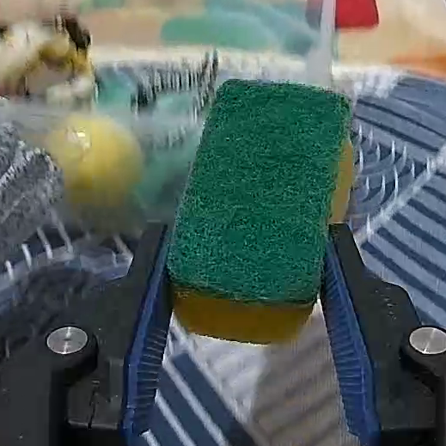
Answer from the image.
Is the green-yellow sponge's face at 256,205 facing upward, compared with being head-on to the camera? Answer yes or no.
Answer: Yes
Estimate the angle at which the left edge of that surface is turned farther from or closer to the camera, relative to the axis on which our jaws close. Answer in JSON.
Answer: {"direction": "closer", "degrees": 1}
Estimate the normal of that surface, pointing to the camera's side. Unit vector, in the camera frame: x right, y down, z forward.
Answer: (-0.01, -0.46, -0.89)
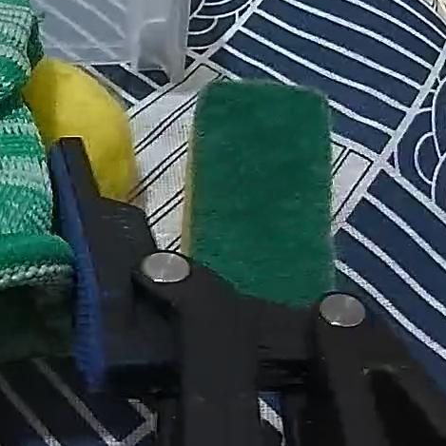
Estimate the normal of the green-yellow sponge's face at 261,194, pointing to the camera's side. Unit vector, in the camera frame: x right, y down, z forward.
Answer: (0.13, -0.46, -0.88)
